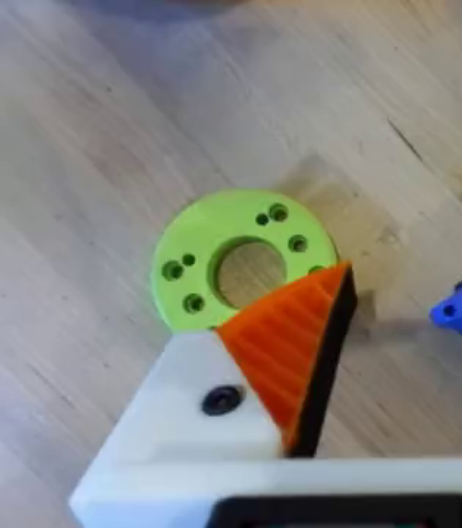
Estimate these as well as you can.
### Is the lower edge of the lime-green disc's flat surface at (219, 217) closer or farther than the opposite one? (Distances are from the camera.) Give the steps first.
Normal (right, down, forward): x=-0.18, y=-0.11, z=-0.98
Result: Closer.

